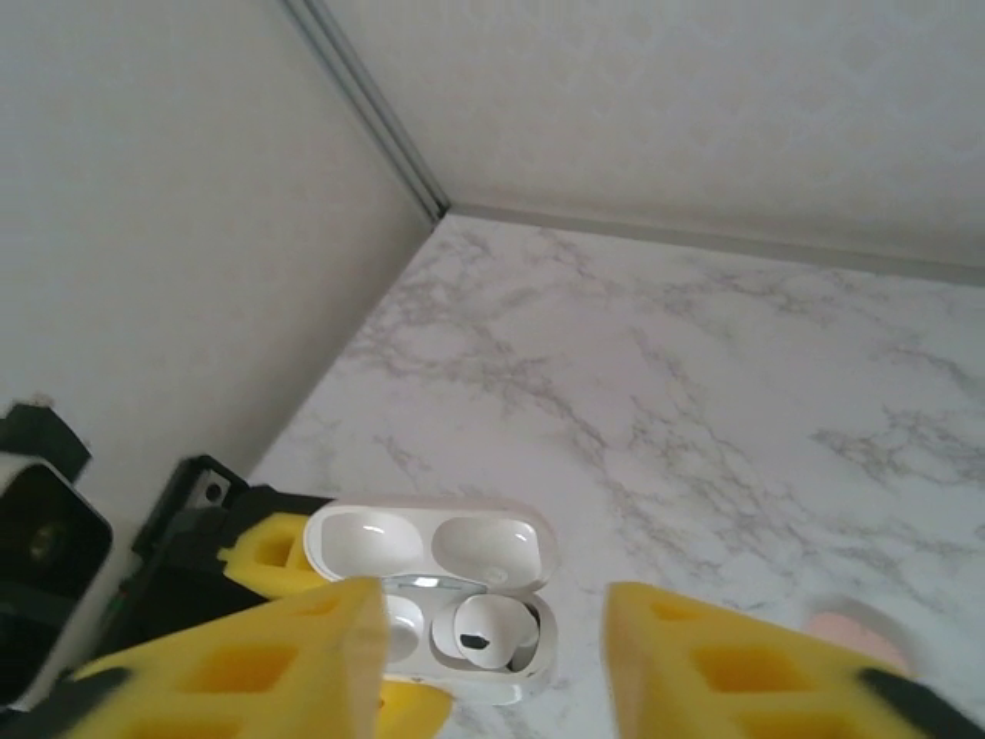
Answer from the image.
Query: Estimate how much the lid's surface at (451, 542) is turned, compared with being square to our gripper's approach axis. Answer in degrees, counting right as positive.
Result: -9
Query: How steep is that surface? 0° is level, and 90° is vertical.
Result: 54°.
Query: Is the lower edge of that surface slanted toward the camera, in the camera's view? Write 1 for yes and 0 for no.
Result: 0
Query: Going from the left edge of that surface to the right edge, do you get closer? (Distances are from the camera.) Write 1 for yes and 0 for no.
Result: 1
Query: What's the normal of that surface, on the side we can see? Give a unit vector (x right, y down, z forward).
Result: (-0.16, 0.28, -0.95)
